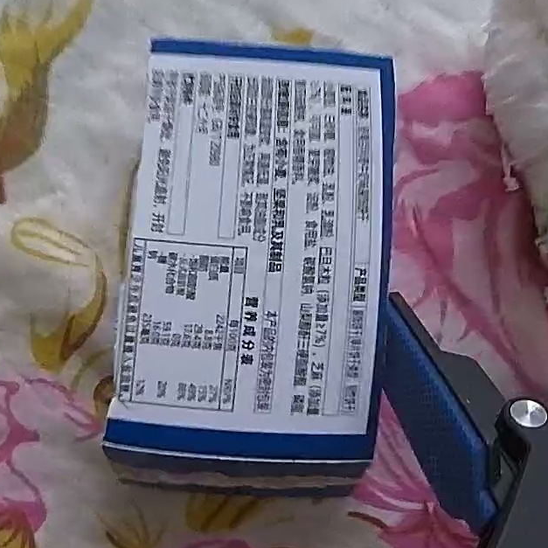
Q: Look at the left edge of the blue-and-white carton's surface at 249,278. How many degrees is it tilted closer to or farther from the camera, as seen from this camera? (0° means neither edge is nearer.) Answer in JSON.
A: {"direction": "closer", "degrees": 3}
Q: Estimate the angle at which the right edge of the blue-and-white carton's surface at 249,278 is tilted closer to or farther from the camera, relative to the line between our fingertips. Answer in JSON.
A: {"direction": "closer", "degrees": 6}
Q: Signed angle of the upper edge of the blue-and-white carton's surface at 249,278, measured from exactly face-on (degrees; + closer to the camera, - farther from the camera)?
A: -2
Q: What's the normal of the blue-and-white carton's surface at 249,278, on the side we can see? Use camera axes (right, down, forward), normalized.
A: x=0.09, y=-0.04, z=-0.99
